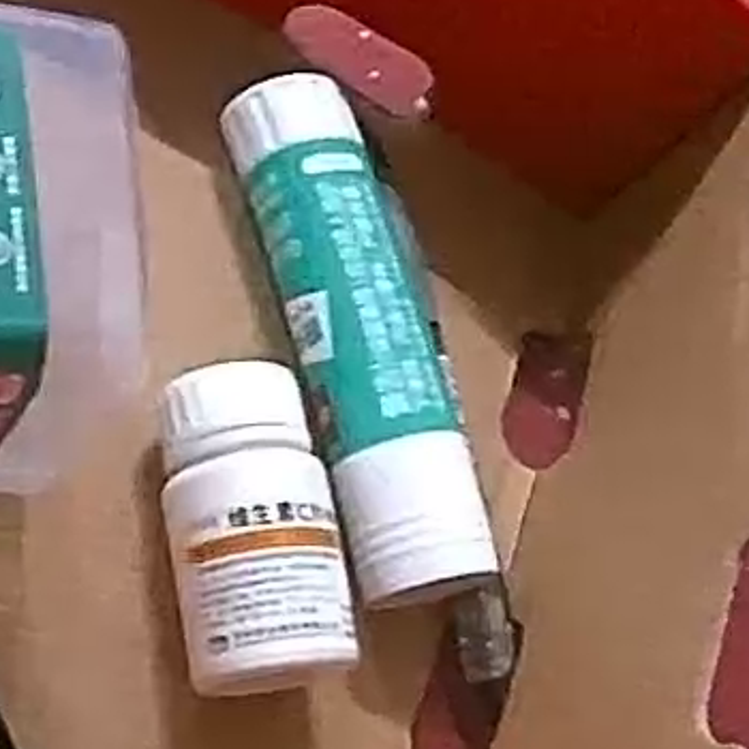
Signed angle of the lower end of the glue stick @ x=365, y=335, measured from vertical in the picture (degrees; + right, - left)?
16
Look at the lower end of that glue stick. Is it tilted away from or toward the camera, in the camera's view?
Toward the camera
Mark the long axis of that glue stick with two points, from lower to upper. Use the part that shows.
x=430, y=601 and x=279, y=76
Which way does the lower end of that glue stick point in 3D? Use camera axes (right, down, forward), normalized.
x=0.25, y=0.92, z=-0.29
